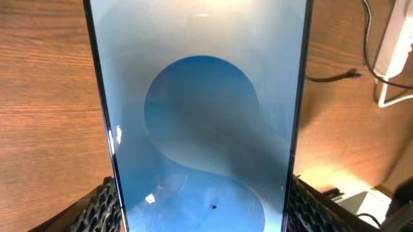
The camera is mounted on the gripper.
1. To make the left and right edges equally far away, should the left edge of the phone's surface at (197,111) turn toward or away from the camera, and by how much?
0 degrees
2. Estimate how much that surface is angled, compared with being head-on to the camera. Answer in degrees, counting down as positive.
14
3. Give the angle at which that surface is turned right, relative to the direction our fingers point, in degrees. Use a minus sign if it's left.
2
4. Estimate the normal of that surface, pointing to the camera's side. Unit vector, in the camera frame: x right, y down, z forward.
x=0.04, y=0.26, z=-0.97
